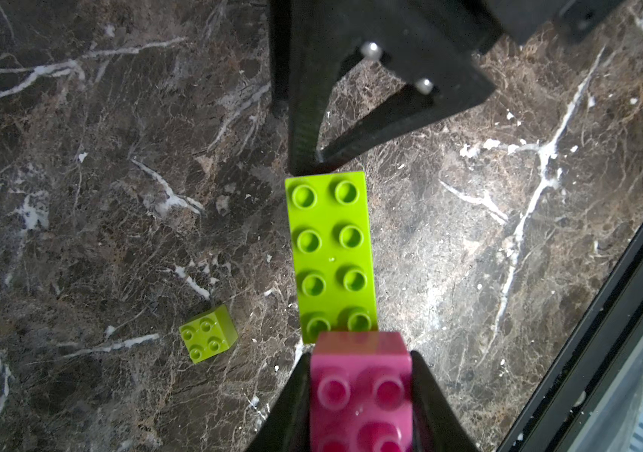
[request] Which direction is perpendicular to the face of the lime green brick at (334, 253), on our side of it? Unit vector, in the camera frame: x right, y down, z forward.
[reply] (-0.13, 0.01, -0.99)
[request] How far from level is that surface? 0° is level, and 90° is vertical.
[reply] 4°.
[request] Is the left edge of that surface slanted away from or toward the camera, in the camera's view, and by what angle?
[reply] 5° away from the camera.
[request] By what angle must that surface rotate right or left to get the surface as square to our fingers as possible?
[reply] 0°.
